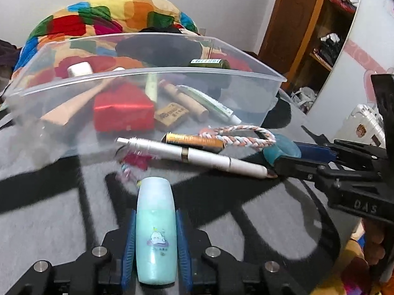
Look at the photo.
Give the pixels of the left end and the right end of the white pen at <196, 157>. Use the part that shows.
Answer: <116, 140> and <275, 176>
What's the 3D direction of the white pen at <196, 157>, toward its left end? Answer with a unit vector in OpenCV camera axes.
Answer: [-0.96, -0.22, -0.18]
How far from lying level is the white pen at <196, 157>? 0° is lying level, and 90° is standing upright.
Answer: 4 deg.
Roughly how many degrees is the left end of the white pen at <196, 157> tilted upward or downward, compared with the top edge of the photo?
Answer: 13 deg up.
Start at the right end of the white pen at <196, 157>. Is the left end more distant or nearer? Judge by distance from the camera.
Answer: Nearer.
